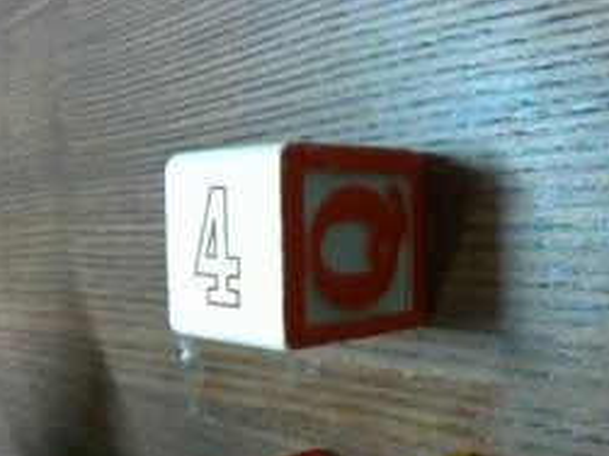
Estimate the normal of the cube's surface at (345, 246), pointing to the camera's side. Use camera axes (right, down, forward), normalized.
[0.62, 0.02, -0.78]

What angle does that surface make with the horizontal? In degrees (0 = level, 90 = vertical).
89 degrees.

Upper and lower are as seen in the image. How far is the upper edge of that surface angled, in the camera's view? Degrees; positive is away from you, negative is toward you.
-3

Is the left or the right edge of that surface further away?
Right.

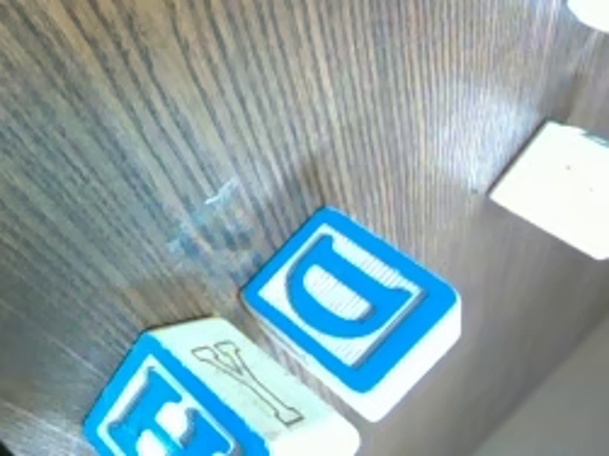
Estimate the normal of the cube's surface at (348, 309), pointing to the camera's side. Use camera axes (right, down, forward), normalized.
[-0.10, -0.32, -0.94]

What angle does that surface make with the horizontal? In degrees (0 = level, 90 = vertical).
90 degrees.

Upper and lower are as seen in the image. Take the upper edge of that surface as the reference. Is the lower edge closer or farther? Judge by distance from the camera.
Closer.

